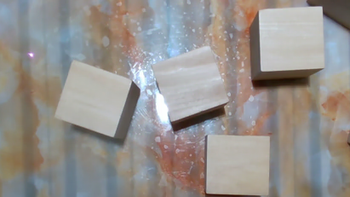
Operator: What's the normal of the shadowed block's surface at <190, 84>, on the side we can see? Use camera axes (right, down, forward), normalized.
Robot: x=-0.03, y=-0.10, z=-0.99
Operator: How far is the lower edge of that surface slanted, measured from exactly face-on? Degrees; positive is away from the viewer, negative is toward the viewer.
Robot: -8
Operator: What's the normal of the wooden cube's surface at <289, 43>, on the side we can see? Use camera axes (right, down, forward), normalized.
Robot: x=-0.05, y=-0.12, z=-0.99
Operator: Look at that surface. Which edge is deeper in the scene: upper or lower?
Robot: the upper edge
